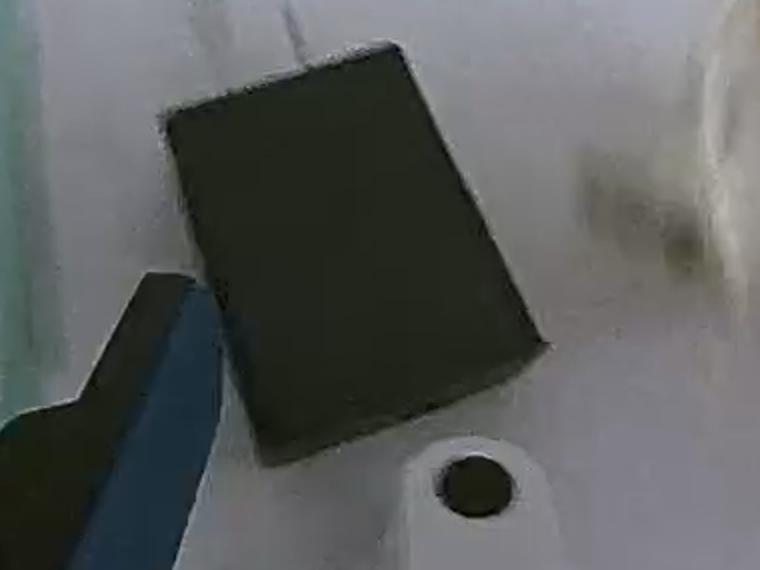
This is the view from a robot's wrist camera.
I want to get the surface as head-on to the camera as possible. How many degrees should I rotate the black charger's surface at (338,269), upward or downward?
Turn it 16° down
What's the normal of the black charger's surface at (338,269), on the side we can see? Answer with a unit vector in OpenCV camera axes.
[0.07, -0.26, -0.96]
